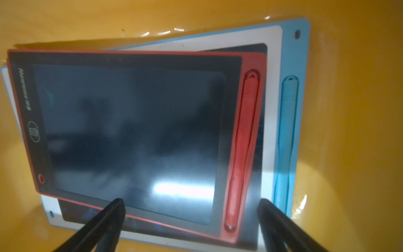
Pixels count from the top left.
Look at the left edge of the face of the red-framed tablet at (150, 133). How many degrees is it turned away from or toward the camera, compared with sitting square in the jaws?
away by 10°
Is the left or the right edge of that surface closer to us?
right
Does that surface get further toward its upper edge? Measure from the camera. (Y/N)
N
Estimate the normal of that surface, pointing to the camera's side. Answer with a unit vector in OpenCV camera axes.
[-0.12, 0.19, -0.97]
